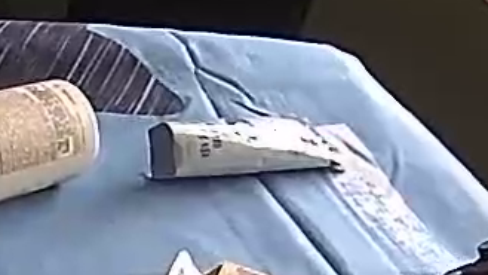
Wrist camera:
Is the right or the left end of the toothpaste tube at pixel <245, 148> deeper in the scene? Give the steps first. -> Ends: right <344, 144>; left <146, 153>
Axis, left to right (right, down, forward): (0.72, -0.03, 0.69)
Result: right
